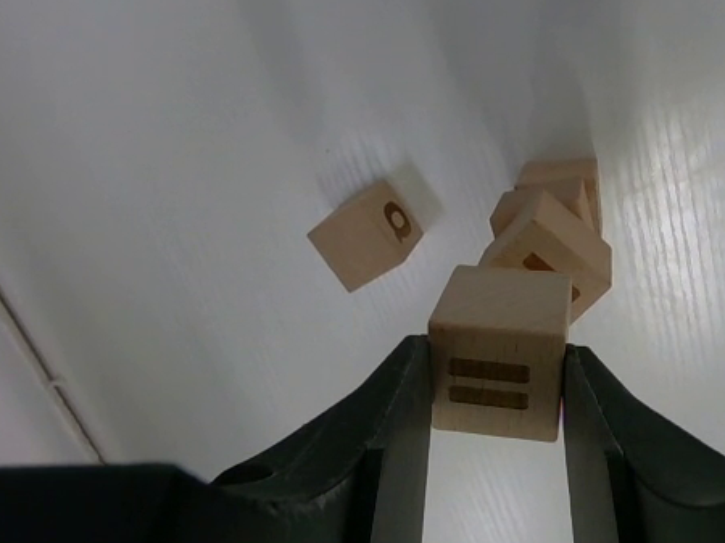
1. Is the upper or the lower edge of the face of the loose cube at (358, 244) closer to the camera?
Upper.
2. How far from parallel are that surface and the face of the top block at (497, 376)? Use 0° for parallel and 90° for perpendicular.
3 deg.
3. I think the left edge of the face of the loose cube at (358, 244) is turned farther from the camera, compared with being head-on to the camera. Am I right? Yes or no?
Yes.
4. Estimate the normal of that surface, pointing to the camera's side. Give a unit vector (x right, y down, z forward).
x=-0.32, y=0.39, z=-0.86
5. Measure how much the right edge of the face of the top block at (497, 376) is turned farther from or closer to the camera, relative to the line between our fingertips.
9 deg closer.
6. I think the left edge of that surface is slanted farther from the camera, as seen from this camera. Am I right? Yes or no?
Yes.
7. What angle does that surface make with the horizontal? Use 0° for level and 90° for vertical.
1 deg.
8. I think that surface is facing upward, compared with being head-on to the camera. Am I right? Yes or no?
No.
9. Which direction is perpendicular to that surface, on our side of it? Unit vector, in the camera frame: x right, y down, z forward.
x=-0.34, y=0.42, z=-0.84
